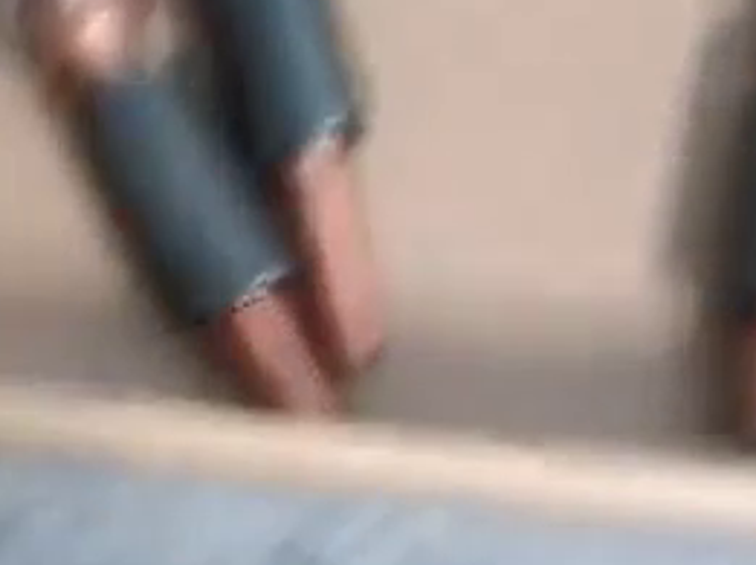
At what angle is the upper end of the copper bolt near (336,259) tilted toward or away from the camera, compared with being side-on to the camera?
away from the camera by 4°

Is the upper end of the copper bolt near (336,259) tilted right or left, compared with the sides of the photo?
left

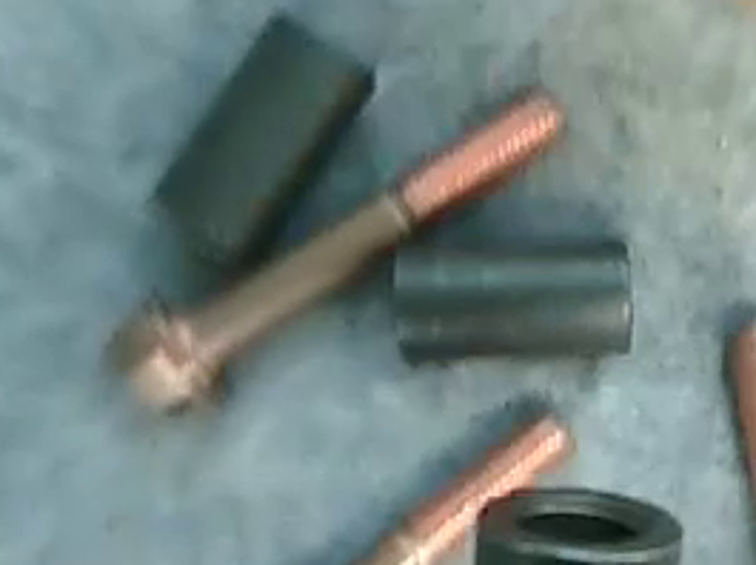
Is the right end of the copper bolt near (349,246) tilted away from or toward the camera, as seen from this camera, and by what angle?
away from the camera by 2°

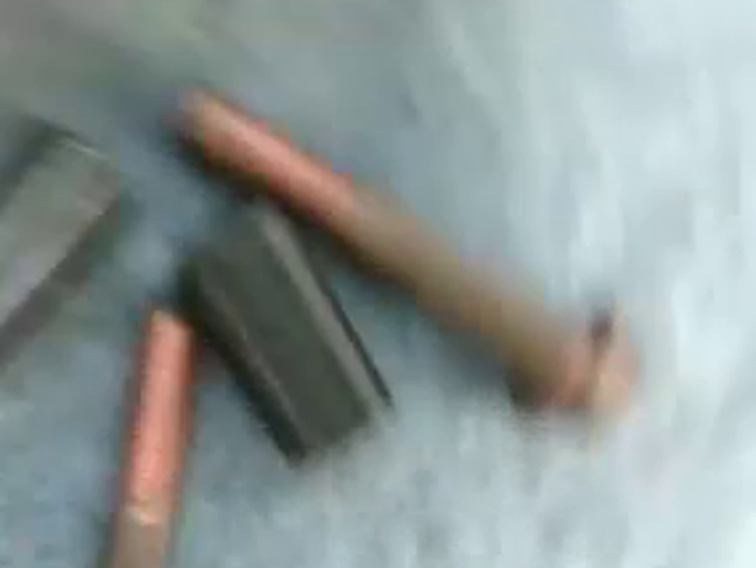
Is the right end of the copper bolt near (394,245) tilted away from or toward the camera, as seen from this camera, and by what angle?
away from the camera by 15°

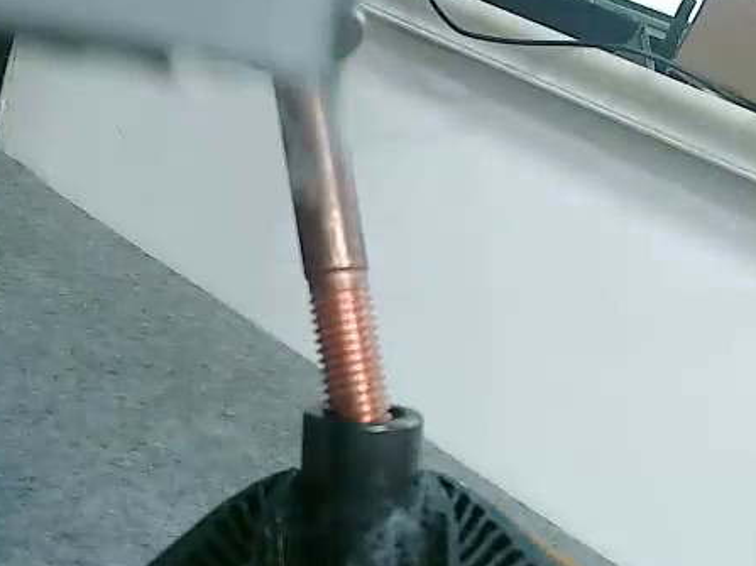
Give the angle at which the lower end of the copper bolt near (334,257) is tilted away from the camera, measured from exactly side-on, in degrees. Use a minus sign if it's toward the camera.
-11

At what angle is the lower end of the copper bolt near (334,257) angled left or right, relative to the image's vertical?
right by 9°

